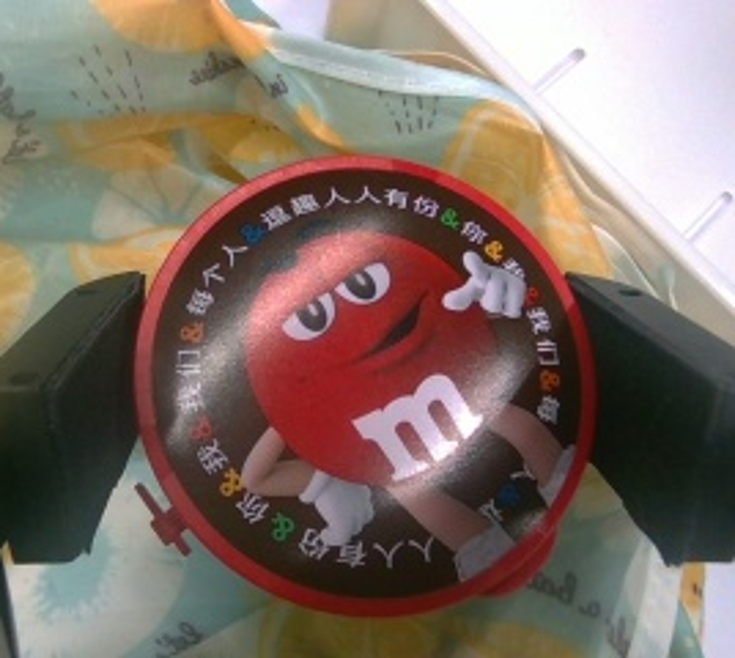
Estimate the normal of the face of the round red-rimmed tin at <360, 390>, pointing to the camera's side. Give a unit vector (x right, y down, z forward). (0.11, -0.21, -0.97)
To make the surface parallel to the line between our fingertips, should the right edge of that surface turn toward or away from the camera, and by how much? Turn it 1° toward the camera
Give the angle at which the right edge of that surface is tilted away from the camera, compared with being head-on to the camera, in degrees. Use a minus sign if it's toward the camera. 6
